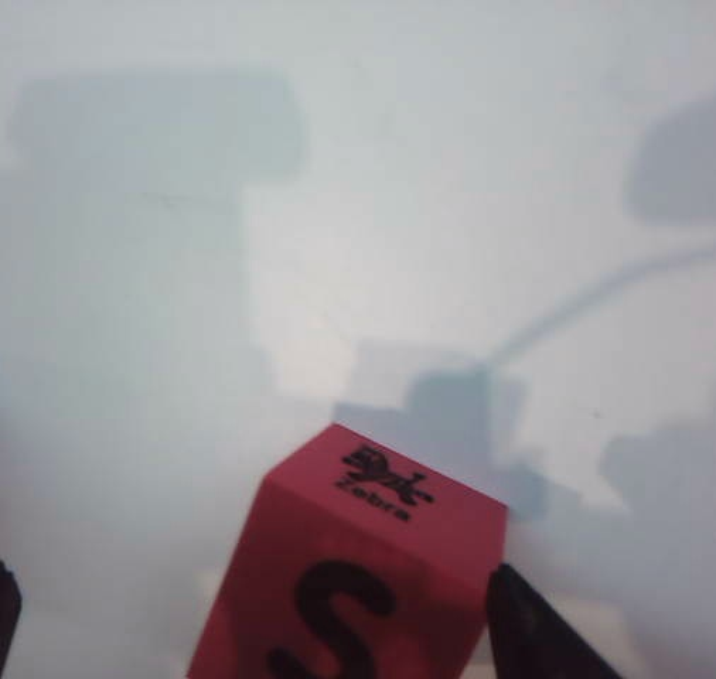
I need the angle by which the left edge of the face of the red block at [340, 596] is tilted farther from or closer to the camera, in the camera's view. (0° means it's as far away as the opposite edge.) 17° farther
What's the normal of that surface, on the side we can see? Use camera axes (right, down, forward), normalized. (-0.23, 0.05, -0.97)
